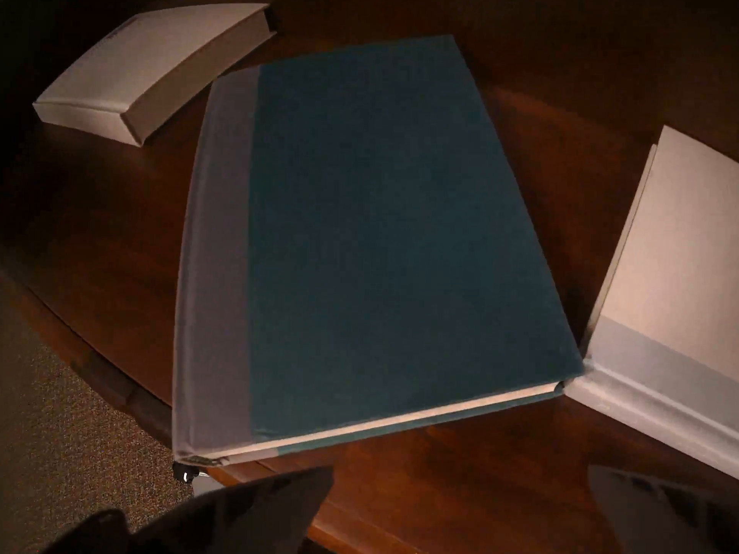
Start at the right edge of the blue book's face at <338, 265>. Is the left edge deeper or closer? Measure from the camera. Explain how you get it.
Normal (right, down, forward): x=-0.17, y=-0.54, z=-0.82
Result: deeper
